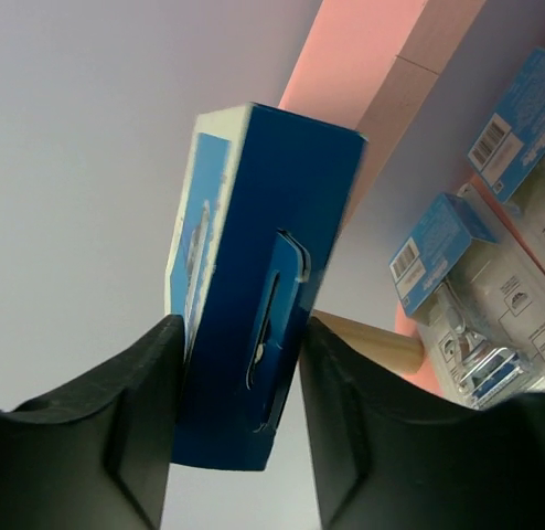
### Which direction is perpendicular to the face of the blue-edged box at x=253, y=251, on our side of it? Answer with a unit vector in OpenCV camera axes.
[0.08, 0.26, -0.96]

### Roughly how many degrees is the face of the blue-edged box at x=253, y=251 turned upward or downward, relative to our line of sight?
14 degrees down

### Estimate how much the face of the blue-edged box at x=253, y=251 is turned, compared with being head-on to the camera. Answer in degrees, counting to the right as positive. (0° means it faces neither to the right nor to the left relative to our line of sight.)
2

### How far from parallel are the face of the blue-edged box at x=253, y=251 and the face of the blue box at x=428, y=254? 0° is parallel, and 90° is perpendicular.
85 degrees

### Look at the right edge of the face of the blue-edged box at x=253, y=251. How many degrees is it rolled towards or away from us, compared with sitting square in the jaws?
1 degree away

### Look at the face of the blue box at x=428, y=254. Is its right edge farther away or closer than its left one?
closer

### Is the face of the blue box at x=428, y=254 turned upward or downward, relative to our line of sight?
up

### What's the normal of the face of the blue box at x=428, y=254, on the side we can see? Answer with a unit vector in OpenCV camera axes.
[-0.92, -0.29, -0.25]

